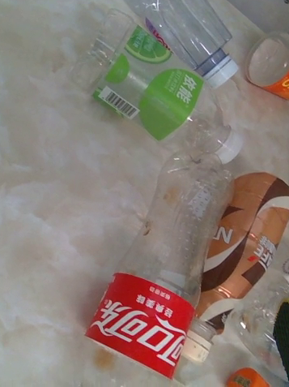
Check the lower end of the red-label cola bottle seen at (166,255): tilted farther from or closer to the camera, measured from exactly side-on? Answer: Closer to the camera
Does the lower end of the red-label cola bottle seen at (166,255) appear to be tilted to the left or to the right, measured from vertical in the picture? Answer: To the left
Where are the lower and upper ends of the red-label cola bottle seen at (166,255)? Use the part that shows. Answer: (123,365) and (206,152)
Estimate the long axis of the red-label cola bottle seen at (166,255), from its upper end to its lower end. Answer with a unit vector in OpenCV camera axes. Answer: (-0.37, 0.77, -0.53)
